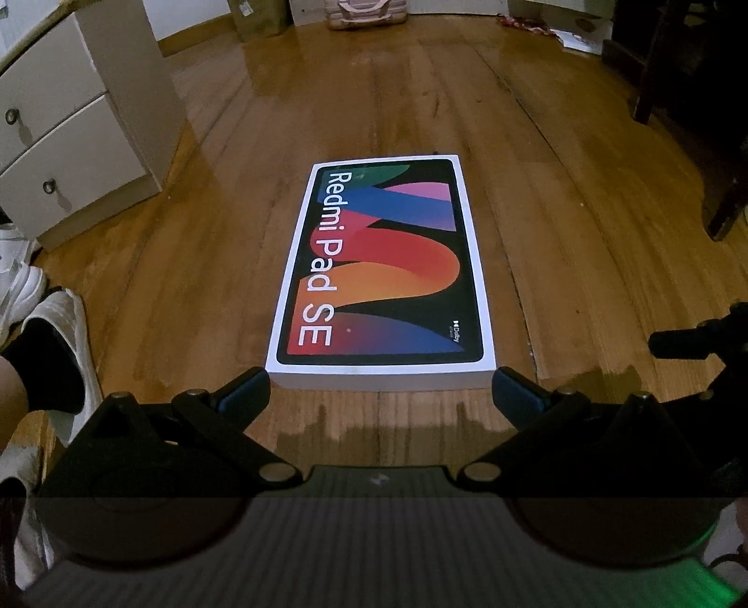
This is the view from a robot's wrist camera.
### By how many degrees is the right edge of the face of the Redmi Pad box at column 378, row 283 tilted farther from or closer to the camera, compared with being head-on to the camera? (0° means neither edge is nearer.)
7° closer to the camera

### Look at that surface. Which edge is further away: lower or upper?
the upper edge

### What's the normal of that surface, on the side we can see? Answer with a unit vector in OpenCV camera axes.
x=-0.12, y=-0.53, z=-0.84

